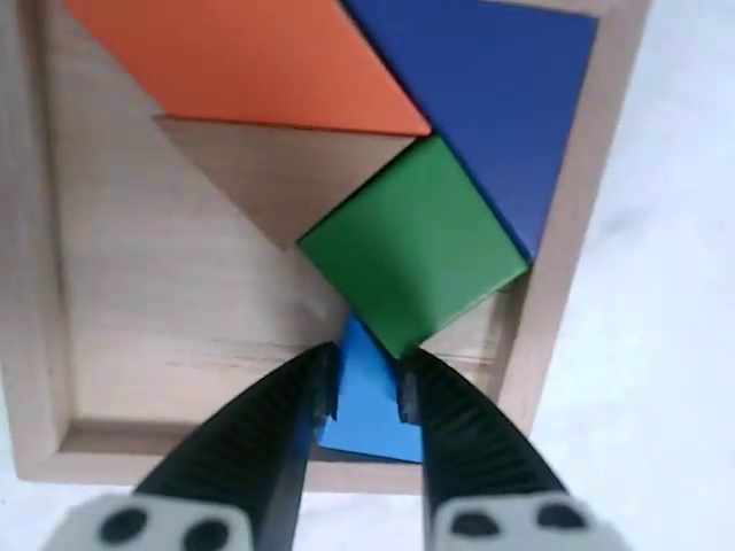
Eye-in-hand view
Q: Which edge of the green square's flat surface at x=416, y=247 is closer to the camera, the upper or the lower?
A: upper
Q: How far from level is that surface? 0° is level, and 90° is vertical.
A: 3°
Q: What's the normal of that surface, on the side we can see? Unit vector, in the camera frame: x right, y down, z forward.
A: (0.03, 0.35, -0.94)
